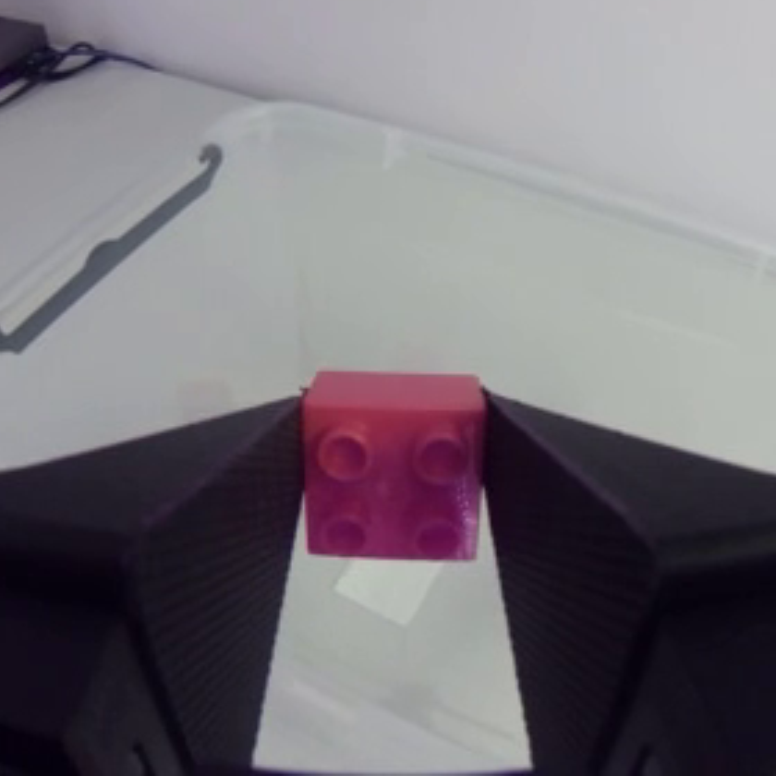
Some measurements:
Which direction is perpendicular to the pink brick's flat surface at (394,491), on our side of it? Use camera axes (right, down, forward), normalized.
[-0.03, 0.33, -0.94]
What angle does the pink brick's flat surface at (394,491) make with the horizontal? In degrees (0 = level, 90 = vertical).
55 degrees
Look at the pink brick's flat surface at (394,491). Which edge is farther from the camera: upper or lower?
the lower edge
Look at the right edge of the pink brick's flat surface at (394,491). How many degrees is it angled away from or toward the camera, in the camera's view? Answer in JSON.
{"direction": "toward", "degrees": 2}
